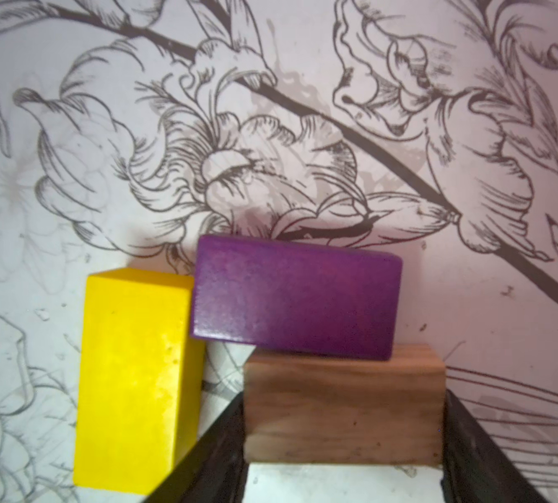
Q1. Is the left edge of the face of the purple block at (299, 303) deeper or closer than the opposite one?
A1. Deeper

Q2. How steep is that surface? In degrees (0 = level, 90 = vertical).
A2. 2°

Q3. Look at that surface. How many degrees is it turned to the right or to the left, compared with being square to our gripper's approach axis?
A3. 1° left

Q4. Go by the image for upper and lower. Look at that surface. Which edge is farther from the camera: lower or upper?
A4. Lower

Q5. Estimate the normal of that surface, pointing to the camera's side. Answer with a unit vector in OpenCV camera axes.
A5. [-0.24, 0.11, -0.97]

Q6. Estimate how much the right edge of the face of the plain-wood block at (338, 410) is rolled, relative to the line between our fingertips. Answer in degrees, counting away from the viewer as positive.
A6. 0

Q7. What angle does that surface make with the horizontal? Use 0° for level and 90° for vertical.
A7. 1°

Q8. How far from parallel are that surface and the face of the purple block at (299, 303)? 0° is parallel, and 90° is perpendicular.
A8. 3°

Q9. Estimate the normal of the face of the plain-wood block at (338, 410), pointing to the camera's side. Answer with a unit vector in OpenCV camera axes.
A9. [-0.23, 0.07, -0.97]

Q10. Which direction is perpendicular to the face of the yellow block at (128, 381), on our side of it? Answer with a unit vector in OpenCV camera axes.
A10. [-0.20, 0.10, -0.98]

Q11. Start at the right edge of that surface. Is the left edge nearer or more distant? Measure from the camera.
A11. More distant

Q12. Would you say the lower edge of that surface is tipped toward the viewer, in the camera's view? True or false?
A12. False

